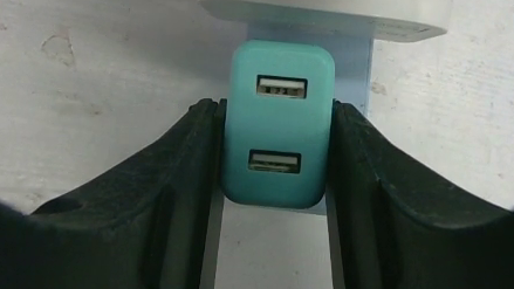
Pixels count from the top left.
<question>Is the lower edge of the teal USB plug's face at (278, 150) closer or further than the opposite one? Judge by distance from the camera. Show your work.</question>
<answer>Normal (right, down, forward): x=-0.03, y=0.22, z=-0.98
Result: Further</answer>
